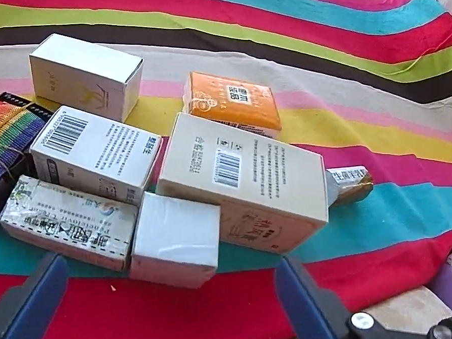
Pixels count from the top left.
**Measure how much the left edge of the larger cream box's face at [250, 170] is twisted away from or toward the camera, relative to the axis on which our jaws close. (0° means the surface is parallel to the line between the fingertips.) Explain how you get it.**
Normal (right, down, forward): x=0.31, y=-0.58, z=-0.75
Line between the fingertips: x=0.98, y=0.01, z=0.19
Result: 9 deg toward the camera.

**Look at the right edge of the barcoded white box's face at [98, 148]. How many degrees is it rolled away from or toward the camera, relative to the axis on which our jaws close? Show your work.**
Normal (right, down, forward): x=0.32, y=-0.57, z=-0.76
Line between the fingertips: x=0.98, y=0.01, z=0.19
Result: 9 deg away from the camera.

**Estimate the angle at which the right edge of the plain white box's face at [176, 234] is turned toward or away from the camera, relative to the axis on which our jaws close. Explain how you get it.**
Normal (right, down, forward): x=0.29, y=-0.57, z=-0.77
Line between the fingertips: x=0.98, y=0.01, z=0.19
Result: 8 deg away from the camera.

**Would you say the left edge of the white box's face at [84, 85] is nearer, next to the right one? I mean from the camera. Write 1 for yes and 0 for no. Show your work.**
Normal (right, down, forward): x=-0.19, y=0.73, z=-0.66
Result: 0

